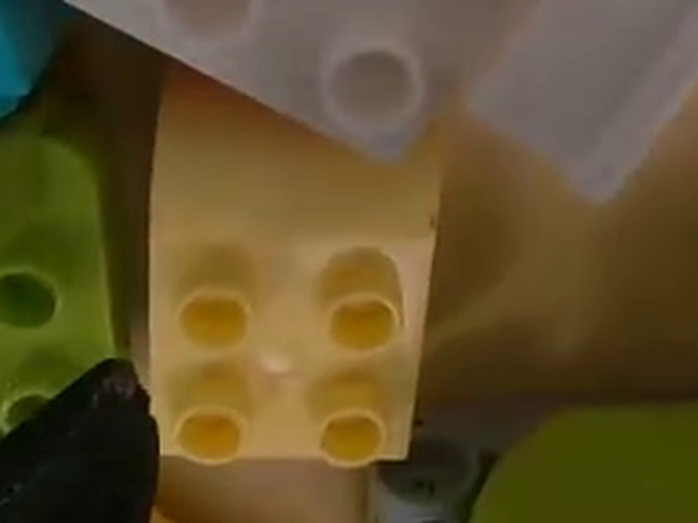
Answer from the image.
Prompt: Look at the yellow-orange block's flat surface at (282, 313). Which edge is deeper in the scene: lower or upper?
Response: lower

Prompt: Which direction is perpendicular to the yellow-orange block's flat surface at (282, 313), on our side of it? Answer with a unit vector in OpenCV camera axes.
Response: (0.02, 0.51, -0.86)

